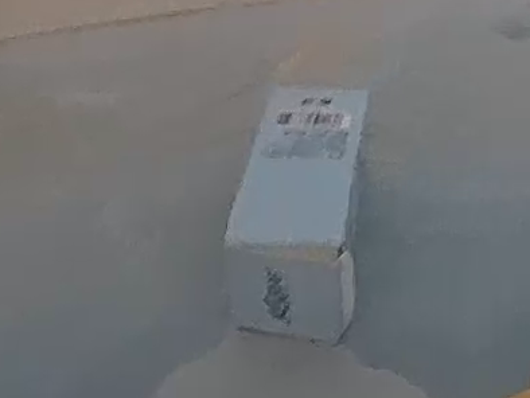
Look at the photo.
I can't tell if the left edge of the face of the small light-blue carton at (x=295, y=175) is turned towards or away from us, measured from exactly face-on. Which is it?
away from us
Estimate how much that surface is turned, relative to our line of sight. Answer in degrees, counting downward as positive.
-52
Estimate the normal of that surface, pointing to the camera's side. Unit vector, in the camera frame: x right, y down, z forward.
[-0.11, -0.77, -0.63]
